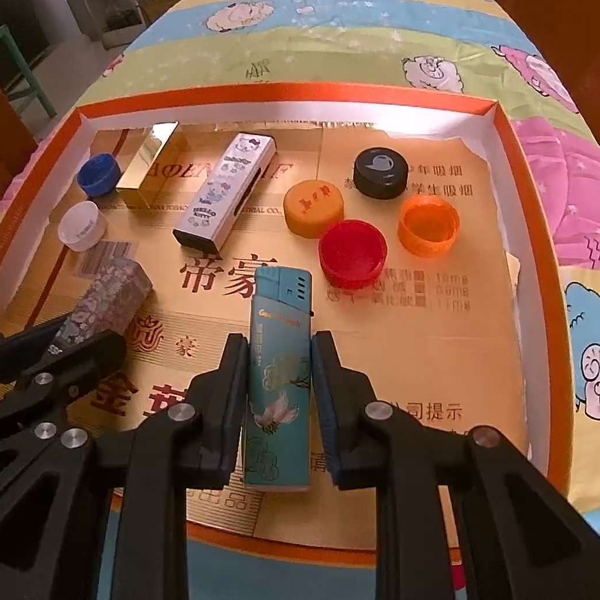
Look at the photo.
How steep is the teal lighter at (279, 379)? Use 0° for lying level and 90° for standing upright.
2 degrees.
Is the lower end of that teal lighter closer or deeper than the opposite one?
Closer.
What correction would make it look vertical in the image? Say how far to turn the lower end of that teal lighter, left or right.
Turn it 2 degrees right.
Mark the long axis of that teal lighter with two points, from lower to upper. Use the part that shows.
(274, 490) and (284, 267)
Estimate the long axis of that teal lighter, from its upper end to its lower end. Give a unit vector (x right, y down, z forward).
x=-0.02, y=0.93, z=-0.38
